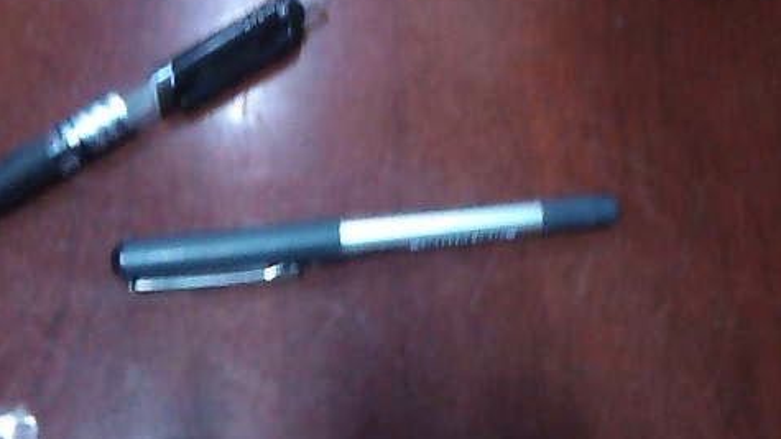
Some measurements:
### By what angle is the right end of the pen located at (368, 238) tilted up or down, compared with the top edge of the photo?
Up by 7 deg.

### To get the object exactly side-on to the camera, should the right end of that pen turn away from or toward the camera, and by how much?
Turn it toward the camera by 7 deg.

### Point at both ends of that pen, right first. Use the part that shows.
(618, 205) and (114, 271)

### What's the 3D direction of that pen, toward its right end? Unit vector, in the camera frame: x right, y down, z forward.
x=0.98, y=-0.13, z=0.14

